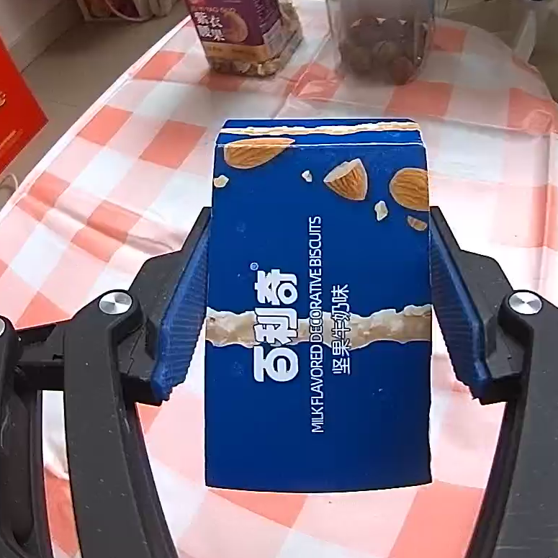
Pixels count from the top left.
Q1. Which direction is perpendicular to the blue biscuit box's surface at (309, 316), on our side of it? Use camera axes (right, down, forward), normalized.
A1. (-0.08, -0.08, -0.99)

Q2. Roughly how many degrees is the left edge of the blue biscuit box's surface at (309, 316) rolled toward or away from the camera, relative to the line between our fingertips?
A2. 0°

